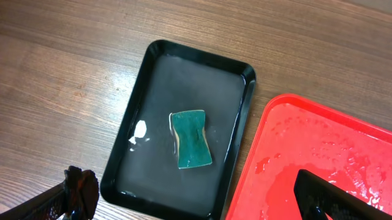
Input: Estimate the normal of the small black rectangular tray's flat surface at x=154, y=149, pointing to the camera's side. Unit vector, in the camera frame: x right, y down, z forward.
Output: [0.01, -0.15, -0.99]
